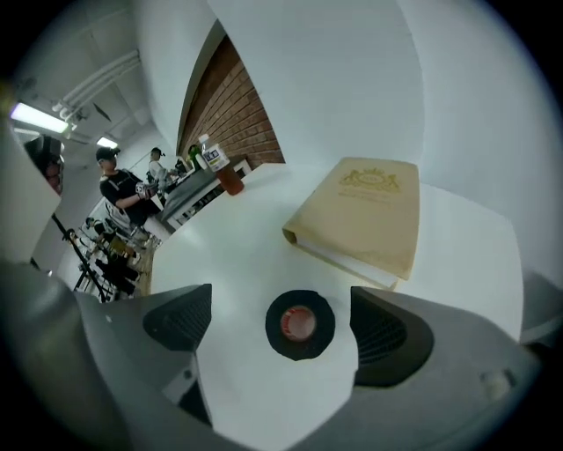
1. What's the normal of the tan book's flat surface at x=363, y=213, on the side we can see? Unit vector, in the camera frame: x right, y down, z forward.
x=-0.37, y=-0.62, z=-0.69
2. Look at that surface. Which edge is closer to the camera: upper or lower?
The lower edge.
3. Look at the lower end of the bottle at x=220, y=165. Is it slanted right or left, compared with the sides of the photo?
Right.
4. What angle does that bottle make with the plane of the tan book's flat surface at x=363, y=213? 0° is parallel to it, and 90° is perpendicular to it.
87°.
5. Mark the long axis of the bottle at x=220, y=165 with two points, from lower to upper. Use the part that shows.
x=238, y=193 and x=201, y=135
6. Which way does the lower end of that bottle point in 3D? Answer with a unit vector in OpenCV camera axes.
x=0.37, y=0.66, z=0.66
